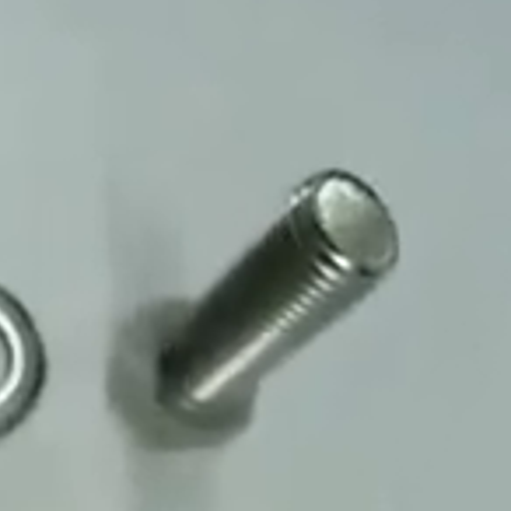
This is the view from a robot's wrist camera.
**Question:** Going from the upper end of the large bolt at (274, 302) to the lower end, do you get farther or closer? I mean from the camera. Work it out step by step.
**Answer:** Ends: lower (164, 406); upper (376, 193)
Axis, upper to lower (right, down, forward): (-0.51, 0.55, 0.67)
Result: Farther

